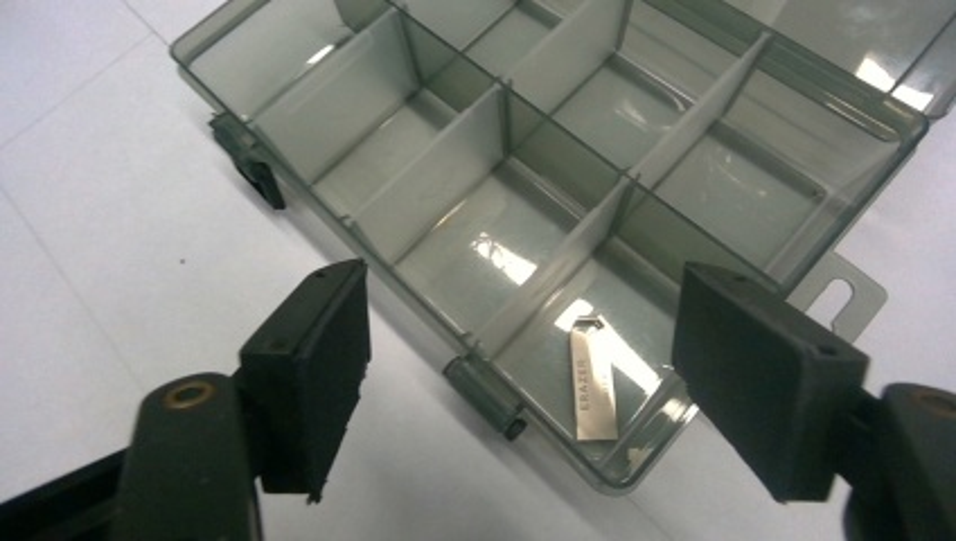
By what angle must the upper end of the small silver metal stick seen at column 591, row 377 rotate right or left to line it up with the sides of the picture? Turn it right by 9°
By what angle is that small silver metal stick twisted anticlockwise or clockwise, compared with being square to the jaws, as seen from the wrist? Anticlockwise by 6°
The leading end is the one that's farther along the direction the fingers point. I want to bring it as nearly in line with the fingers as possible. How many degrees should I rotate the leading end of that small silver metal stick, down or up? Turn it down by 52°
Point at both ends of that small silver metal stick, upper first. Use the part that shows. column 581, row 316 and column 600, row 441
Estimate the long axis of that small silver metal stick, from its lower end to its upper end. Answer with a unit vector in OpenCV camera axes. (-0.08, -0.94, 0.34)
